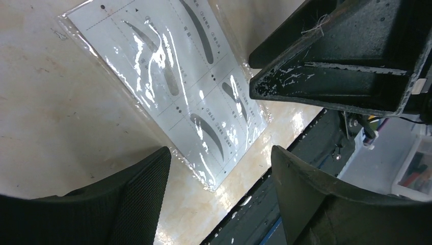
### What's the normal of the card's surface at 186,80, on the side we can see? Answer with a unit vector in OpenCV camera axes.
(0.60, 0.17, -0.78)

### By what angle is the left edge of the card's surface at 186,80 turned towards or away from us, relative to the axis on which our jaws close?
38 degrees towards

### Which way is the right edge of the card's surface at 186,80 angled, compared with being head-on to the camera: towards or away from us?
away

